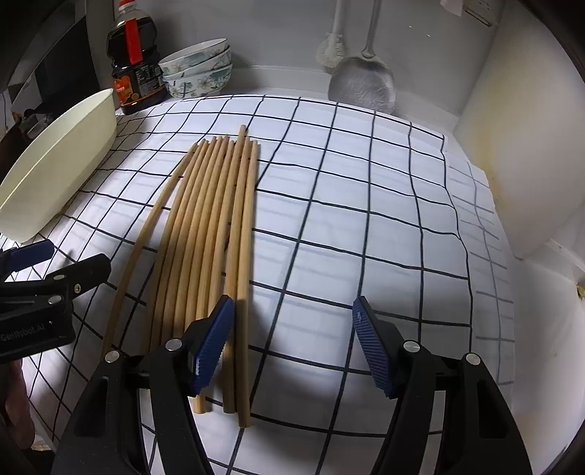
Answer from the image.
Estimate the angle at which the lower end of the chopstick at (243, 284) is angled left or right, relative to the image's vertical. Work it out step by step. Ends: lower (244, 427); upper (256, 141)
Result: Left by 2°.
